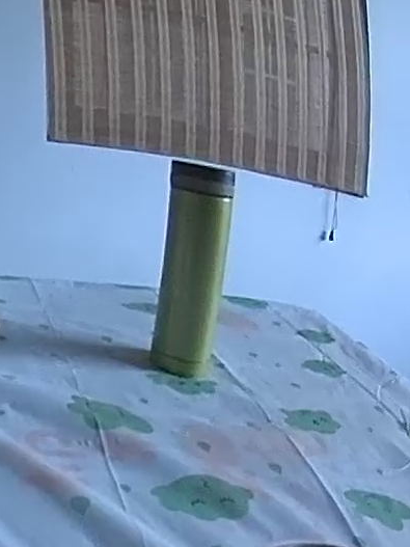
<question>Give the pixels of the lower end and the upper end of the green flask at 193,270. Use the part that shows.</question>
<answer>177,376 and 202,164</answer>
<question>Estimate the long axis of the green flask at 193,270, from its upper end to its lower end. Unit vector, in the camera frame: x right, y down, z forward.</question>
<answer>x=-0.16, y=0.97, z=0.18</answer>
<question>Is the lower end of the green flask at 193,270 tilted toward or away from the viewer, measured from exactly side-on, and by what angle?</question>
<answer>away by 11°</answer>
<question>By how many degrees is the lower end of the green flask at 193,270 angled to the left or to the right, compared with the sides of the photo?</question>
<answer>left by 7°</answer>
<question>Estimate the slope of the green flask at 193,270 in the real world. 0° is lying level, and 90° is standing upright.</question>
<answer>88°</answer>
